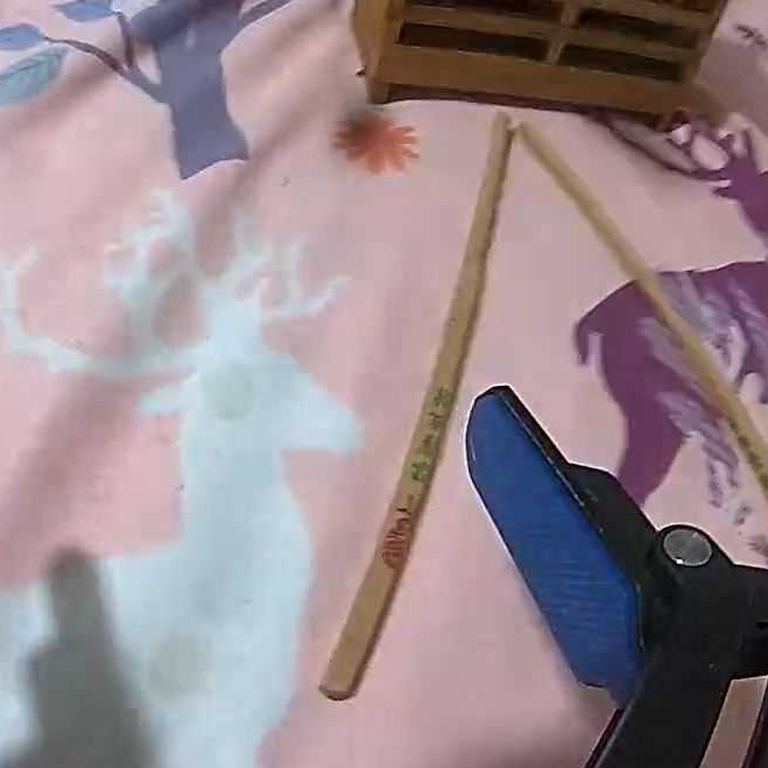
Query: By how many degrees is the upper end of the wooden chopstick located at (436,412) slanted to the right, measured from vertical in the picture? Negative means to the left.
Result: 16
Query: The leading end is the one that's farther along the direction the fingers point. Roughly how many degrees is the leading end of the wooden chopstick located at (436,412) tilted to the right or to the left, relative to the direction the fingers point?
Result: right by 29°
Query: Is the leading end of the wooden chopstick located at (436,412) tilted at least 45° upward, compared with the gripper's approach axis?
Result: no
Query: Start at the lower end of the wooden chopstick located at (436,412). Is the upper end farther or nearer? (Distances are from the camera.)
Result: farther
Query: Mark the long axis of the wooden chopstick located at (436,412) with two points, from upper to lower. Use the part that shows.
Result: (503,113) and (332,699)
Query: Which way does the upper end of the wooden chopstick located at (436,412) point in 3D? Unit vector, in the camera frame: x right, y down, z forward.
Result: (0.27, -0.81, 0.53)
